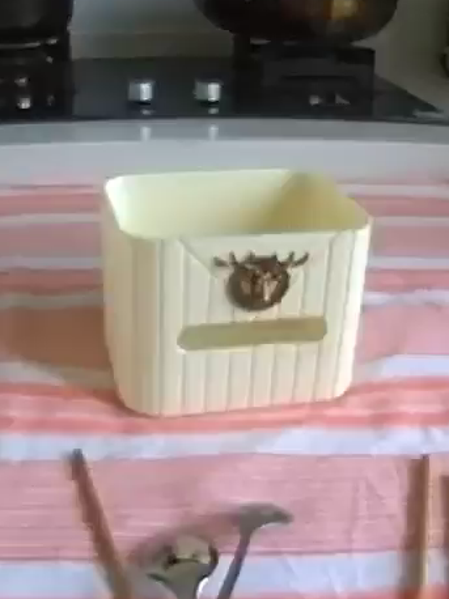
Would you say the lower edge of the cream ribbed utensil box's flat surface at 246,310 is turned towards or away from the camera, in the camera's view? away from the camera
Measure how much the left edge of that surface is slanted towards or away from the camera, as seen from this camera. towards the camera by 17°
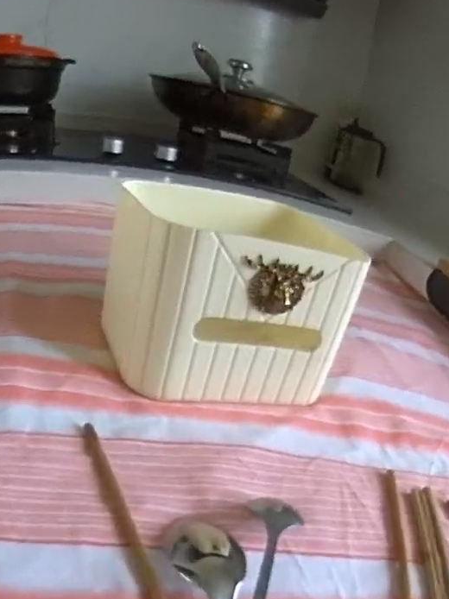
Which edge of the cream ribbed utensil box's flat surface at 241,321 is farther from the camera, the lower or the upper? the lower edge
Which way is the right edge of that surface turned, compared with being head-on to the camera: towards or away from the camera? away from the camera
